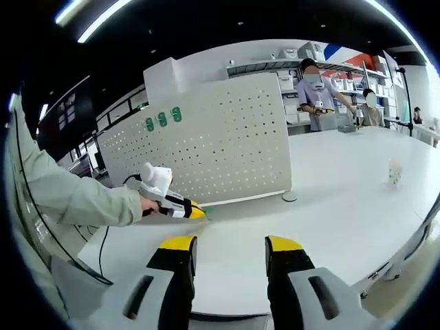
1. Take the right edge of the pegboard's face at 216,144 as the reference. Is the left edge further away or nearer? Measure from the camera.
Further away.
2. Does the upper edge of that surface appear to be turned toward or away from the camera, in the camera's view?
Toward.
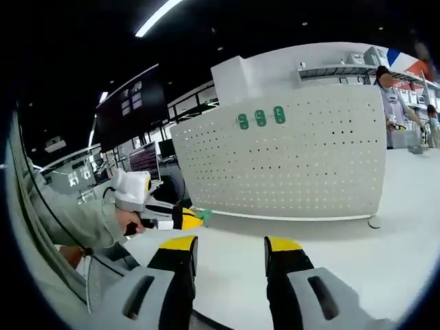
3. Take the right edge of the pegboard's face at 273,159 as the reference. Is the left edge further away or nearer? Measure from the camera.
Further away.
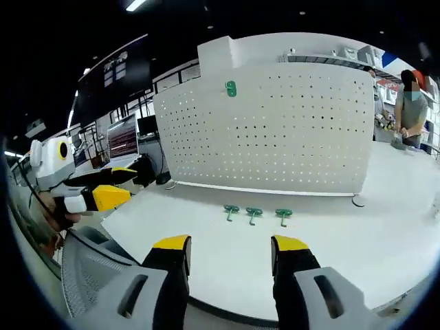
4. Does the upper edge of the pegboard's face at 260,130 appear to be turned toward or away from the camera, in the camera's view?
Toward.
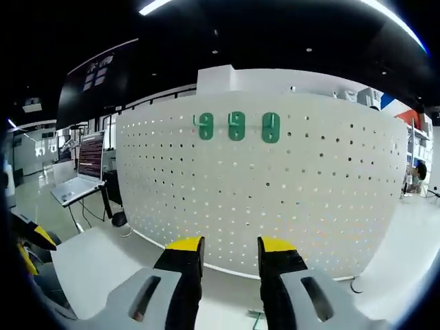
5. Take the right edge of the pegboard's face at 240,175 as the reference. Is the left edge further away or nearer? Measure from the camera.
Further away.
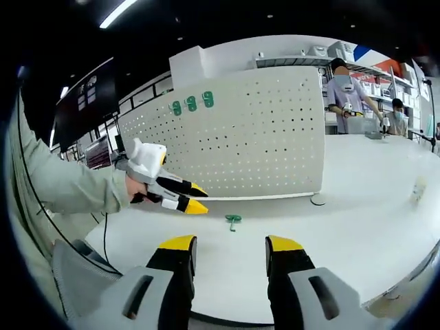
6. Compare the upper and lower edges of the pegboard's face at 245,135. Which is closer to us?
Upper.
